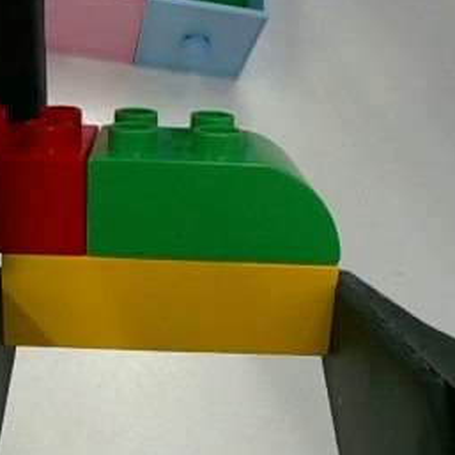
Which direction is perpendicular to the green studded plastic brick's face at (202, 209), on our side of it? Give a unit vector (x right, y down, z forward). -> (0.09, 0.34, -0.94)
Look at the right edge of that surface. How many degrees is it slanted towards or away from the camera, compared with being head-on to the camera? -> away by 3°
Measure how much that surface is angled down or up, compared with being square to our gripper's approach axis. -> up by 33°
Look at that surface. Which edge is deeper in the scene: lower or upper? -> lower
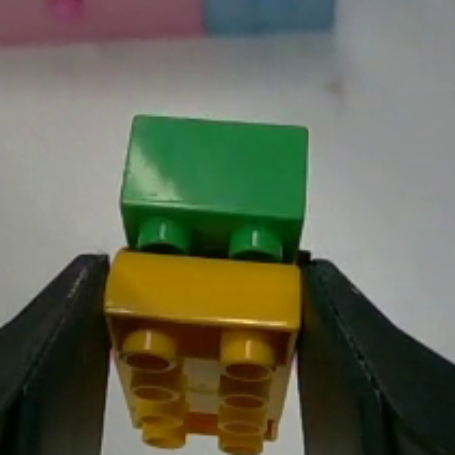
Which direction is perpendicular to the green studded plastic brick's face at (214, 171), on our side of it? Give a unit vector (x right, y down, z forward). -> (0.01, -0.47, -0.88)
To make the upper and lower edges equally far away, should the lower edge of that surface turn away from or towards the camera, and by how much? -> turn it away from the camera by 32°
